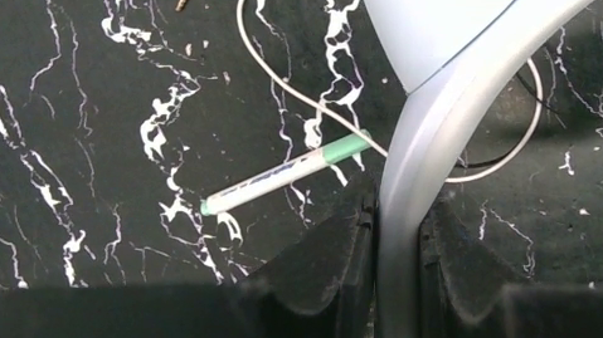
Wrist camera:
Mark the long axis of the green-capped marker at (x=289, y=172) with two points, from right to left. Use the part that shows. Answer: (x=372, y=135) and (x=201, y=211)
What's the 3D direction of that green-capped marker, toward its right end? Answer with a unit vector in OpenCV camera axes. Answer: (0.84, -0.37, -0.39)
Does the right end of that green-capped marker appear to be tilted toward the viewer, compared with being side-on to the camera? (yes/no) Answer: yes
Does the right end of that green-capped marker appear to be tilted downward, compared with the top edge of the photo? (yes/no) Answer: no
